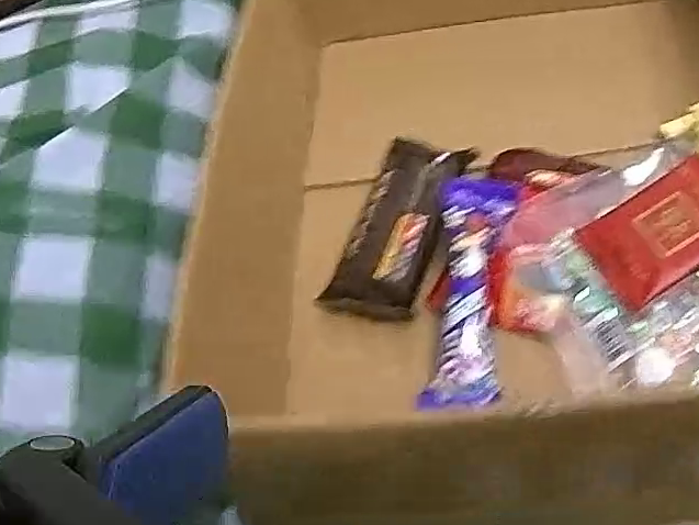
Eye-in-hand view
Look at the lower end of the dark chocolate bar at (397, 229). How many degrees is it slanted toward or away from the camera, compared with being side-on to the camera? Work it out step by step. Ends: lower (362, 326); upper (432, 133)
Axis, upper to lower (right, down, forward): (-0.32, 0.83, -0.46)
Result: Toward the camera by 32 degrees.
